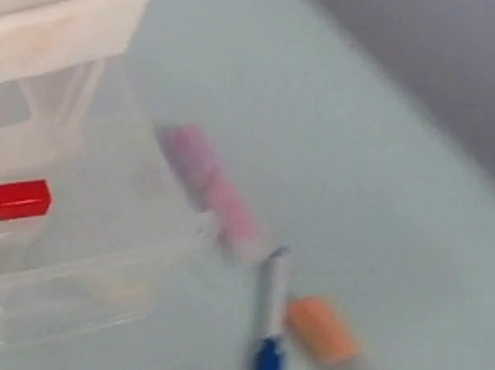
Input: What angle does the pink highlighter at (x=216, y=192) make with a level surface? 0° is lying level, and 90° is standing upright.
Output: 1 degree
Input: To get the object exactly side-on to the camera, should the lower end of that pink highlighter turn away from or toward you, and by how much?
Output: turn it away from me by 26 degrees
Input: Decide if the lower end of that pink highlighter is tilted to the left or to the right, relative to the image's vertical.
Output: to the right
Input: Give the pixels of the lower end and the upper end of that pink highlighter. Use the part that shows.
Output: (x=258, y=262) and (x=175, y=124)
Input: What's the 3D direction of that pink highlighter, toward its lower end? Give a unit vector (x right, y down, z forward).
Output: (0.46, 0.78, -0.43)
